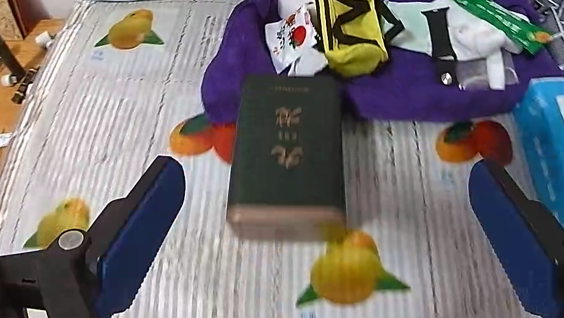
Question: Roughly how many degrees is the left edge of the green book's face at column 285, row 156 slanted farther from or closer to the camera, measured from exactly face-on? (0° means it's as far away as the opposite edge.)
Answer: 2 deg farther

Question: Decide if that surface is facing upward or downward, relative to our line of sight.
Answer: Up

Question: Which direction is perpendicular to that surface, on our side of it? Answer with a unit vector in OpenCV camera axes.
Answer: [-0.04, -0.42, -0.91]

